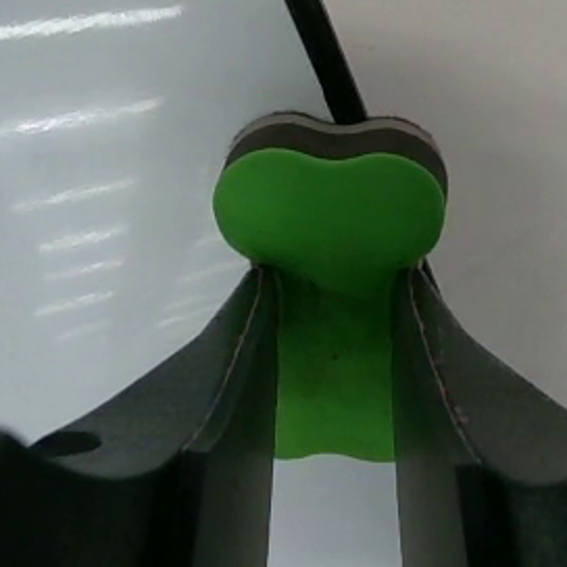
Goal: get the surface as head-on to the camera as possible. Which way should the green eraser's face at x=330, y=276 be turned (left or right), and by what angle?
turn it 4 degrees right
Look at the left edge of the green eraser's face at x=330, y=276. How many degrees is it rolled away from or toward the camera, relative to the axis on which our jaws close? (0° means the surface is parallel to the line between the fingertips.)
3 degrees away
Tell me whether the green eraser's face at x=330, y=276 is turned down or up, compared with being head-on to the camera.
down
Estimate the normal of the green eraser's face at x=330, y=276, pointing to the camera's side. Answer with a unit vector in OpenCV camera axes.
[-0.12, 0.51, -0.85]
